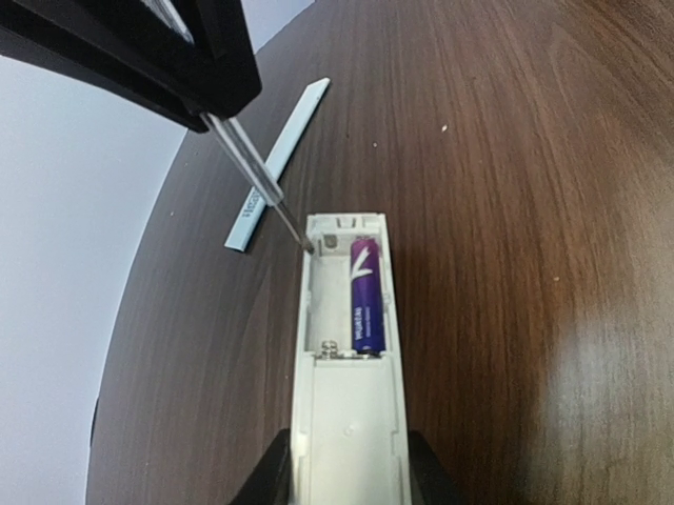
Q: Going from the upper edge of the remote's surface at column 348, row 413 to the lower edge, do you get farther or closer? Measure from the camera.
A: closer
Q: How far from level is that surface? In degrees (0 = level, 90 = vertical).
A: 40°
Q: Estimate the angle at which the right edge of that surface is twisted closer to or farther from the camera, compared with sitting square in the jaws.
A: closer by 3°
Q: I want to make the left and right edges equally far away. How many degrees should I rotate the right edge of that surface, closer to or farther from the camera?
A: turn it farther from the camera by 3°
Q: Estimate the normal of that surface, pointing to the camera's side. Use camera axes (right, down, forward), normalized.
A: [-0.07, -0.69, -0.72]
